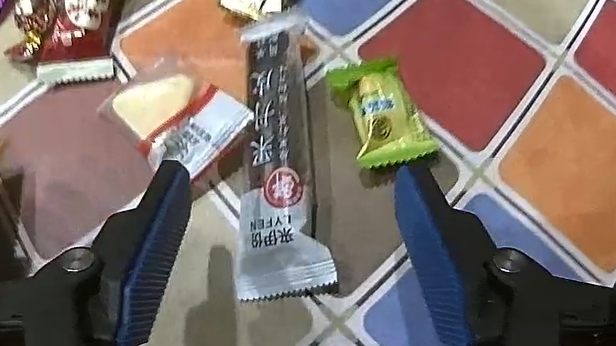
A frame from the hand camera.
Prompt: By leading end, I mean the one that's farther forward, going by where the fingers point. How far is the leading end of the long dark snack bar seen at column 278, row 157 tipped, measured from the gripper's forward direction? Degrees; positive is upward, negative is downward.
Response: 40

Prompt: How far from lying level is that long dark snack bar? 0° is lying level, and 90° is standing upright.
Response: 3°

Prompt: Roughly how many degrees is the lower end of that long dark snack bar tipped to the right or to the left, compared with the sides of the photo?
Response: right by 2°

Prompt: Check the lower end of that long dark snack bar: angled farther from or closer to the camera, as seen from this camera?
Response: closer

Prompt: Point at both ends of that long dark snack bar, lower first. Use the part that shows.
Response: column 284, row 299 and column 273, row 13

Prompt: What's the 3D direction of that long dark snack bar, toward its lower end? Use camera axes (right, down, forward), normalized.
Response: (0.06, 0.94, -0.33)

